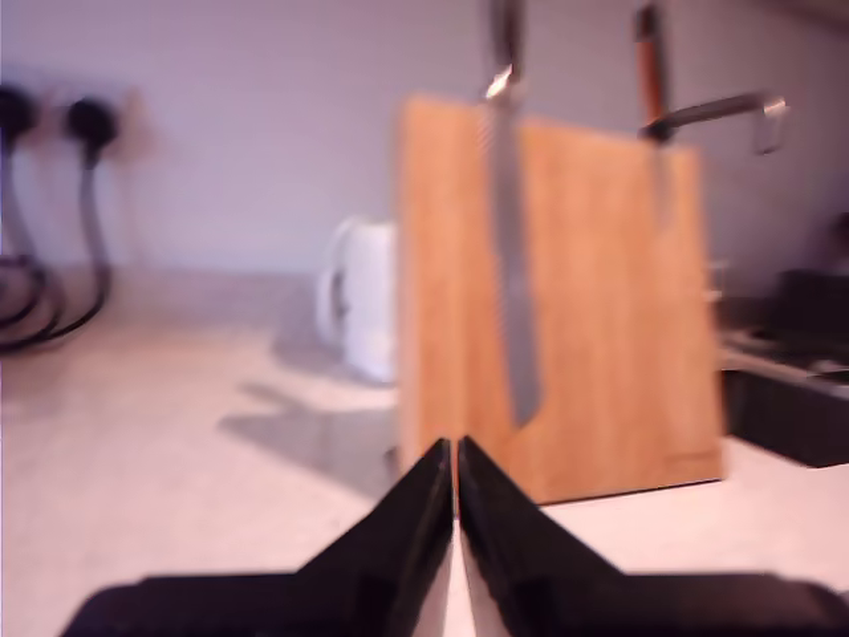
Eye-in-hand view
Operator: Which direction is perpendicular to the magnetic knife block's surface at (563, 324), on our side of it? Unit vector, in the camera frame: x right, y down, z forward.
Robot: (0.39, -0.09, -0.92)
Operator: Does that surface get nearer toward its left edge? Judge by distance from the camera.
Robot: yep
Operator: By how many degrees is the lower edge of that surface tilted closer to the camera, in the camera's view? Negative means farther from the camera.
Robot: 6
